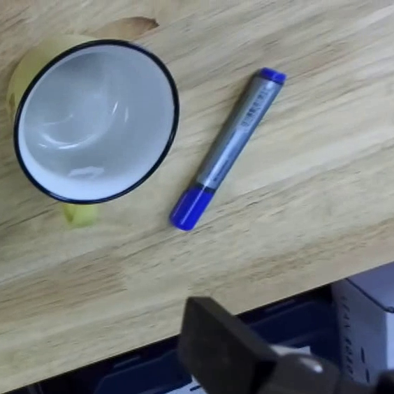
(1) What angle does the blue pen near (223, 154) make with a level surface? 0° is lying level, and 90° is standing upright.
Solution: 0 degrees
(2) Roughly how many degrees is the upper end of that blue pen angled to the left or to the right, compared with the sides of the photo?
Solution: right by 31 degrees
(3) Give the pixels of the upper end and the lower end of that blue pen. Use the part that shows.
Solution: (273, 70) and (178, 228)
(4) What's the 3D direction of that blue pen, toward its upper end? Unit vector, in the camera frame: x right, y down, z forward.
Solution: x=0.46, y=-0.87, z=-0.20
